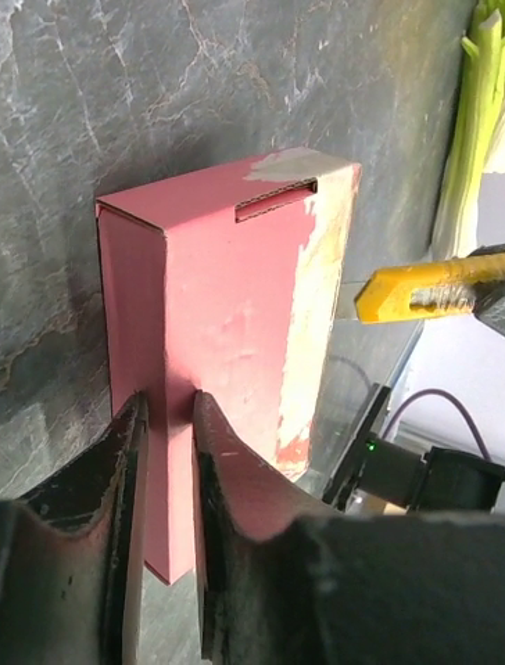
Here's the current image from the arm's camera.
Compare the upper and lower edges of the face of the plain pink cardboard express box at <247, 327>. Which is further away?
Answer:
Lower
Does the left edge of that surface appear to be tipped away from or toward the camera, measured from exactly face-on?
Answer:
Toward
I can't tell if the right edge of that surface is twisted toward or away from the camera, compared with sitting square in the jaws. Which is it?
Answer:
Away
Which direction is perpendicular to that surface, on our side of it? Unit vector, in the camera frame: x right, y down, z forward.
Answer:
[0.77, 0.37, -0.52]
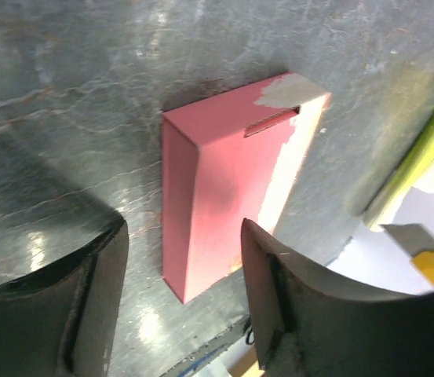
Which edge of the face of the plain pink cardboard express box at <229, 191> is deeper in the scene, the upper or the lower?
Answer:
Lower
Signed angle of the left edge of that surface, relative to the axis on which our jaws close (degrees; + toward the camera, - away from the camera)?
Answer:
36
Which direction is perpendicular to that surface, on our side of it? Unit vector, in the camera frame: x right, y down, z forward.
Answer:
[0.64, 0.59, -0.50]
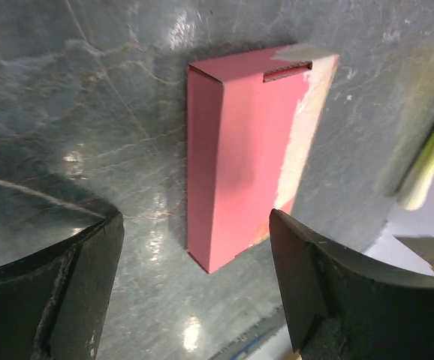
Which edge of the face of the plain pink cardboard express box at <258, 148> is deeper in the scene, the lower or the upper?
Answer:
Lower
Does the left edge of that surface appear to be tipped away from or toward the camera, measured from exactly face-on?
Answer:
Toward
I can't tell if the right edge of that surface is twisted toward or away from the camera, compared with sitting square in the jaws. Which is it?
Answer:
Away
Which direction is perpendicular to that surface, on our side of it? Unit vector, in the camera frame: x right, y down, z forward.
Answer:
[0.64, 0.50, -0.58]
